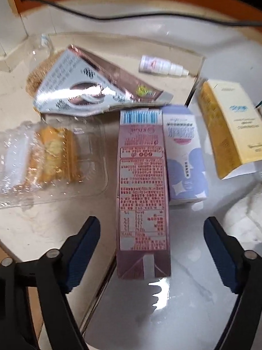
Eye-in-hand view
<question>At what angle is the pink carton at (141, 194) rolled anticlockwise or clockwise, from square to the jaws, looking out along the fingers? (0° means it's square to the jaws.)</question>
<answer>3 degrees anticlockwise</answer>
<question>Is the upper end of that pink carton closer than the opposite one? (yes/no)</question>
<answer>no</answer>
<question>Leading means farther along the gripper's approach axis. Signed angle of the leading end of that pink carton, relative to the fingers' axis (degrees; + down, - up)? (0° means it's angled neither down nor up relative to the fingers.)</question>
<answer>-57</answer>
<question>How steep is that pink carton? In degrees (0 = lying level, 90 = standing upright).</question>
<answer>0 degrees</answer>
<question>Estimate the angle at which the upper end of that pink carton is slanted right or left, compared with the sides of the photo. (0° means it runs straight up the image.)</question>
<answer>1 degree left</answer>
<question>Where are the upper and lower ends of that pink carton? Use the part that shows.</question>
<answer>(139, 109) and (143, 278)</answer>
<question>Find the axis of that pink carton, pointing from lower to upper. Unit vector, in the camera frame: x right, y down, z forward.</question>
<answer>[0.00, -0.95, 0.30]</answer>
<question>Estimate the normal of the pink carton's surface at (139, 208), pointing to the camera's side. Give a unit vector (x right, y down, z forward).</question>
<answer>[-0.03, -0.30, -0.95]</answer>
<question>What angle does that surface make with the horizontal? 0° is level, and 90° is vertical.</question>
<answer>1 degree</answer>
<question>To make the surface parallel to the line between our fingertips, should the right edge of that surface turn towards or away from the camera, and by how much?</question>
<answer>turn it 3 degrees towards the camera</answer>
